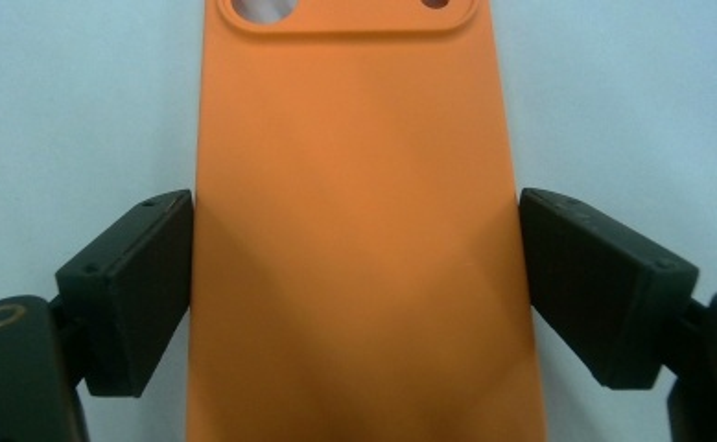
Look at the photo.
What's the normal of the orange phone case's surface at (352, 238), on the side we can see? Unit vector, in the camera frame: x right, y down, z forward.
(0.06, -0.21, -0.97)
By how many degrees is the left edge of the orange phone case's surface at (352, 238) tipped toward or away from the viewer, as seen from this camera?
toward the viewer by 3°
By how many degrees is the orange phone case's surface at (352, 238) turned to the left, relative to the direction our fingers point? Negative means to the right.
2
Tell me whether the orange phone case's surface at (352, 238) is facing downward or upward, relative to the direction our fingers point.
upward
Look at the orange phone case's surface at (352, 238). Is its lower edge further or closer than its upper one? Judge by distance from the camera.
closer
